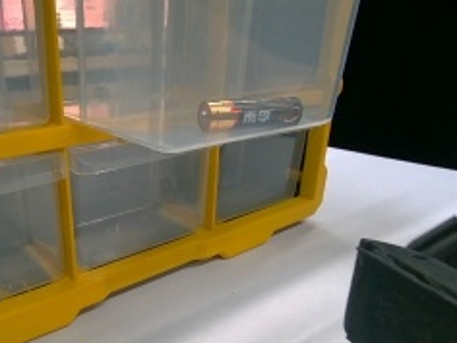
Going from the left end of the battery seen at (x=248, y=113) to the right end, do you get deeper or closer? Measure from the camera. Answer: Deeper.
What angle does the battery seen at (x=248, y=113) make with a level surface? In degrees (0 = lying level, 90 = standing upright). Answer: 3°.
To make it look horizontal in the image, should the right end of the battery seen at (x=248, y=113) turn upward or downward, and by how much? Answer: Turn it down by 5°.
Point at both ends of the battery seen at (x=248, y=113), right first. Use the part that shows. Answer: (x=303, y=108) and (x=198, y=117)
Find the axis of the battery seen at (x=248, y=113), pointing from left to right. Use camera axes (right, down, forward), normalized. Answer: x=0.72, y=-0.11, z=0.69
